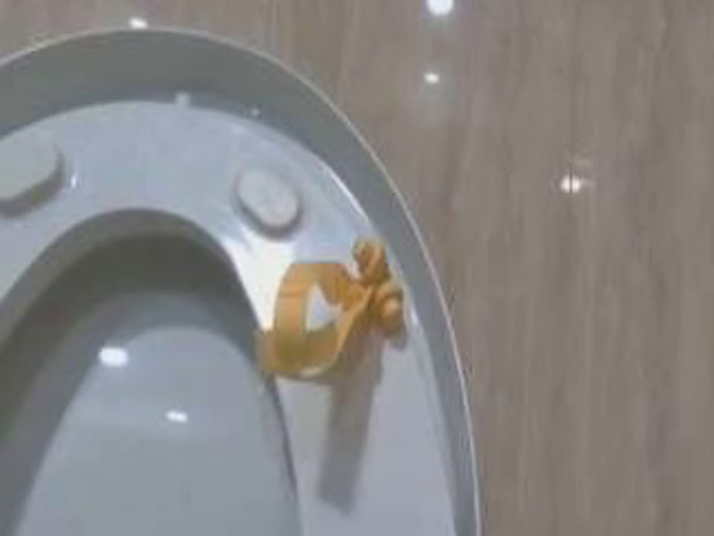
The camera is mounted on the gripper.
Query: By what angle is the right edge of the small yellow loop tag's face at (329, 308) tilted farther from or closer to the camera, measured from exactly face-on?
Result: 17 deg farther.
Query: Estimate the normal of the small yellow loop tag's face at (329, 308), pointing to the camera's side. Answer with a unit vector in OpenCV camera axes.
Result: x=0.33, y=-0.01, z=-0.95
